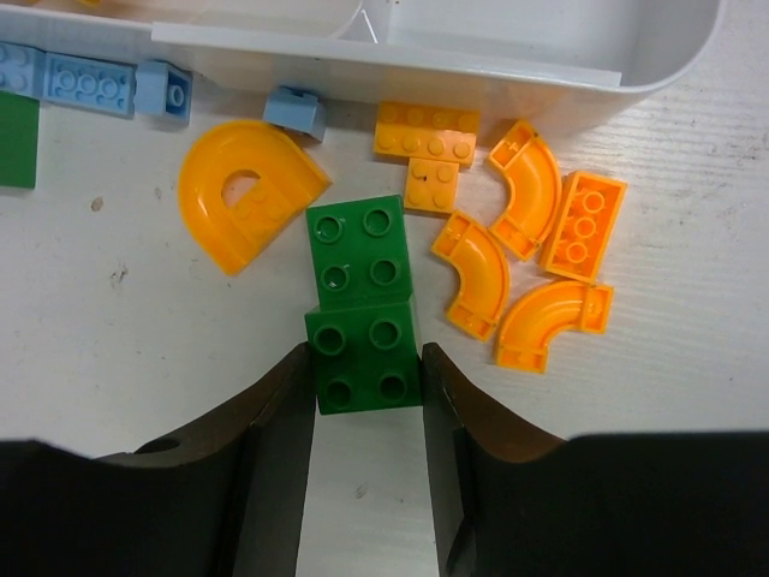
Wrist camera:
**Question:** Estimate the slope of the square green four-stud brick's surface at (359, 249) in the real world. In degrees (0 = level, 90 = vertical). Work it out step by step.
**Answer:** Normal (right, down, forward): x=-0.06, y=0.09, z=-0.99
Up: x=-0.11, y=0.14, z=-0.98
Result: 4°.

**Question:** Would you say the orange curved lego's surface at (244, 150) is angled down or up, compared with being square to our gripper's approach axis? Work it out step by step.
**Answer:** Normal (right, down, forward): x=-0.14, y=0.16, z=-0.98
Fingers: x=0.00, y=-0.76, z=0.65
Result: Up.

